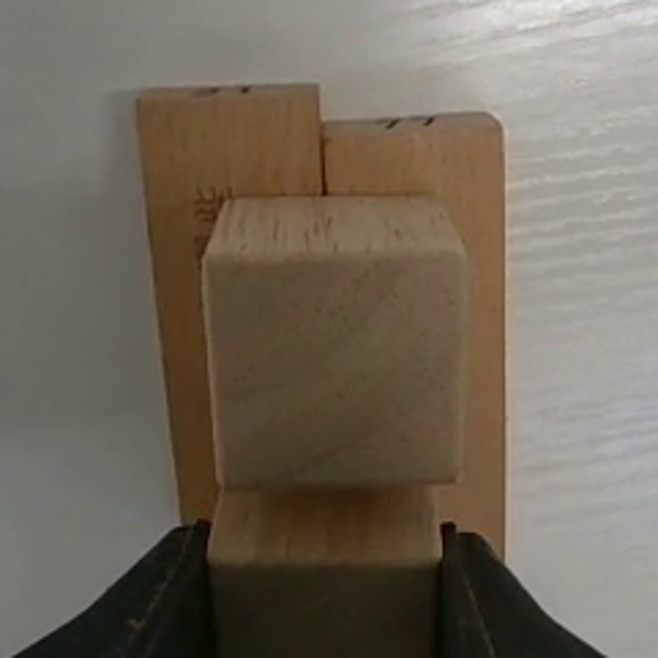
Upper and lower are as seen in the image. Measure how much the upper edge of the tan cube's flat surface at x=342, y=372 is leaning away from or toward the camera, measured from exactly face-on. toward by 25°
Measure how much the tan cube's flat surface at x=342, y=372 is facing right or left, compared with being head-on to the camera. left by 2°
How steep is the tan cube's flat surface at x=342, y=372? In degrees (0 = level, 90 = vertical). 4°
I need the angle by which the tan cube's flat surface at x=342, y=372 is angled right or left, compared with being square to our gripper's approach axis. left by 1°
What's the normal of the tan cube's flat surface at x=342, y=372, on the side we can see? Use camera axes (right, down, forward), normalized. [-0.04, 0.38, -0.92]
